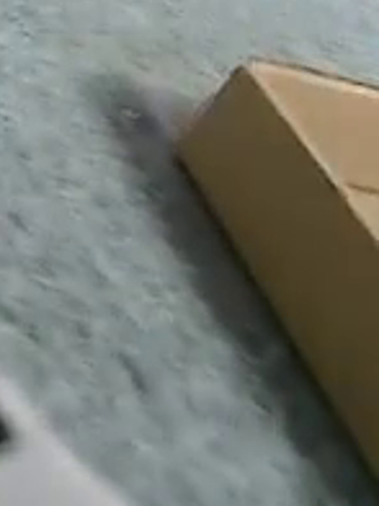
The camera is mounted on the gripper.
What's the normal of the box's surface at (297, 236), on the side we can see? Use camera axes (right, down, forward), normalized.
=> (-0.74, -0.12, -0.66)
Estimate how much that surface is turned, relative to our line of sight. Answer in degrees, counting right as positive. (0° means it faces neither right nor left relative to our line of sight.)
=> -45
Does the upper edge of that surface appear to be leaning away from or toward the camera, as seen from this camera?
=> Away from the camera.
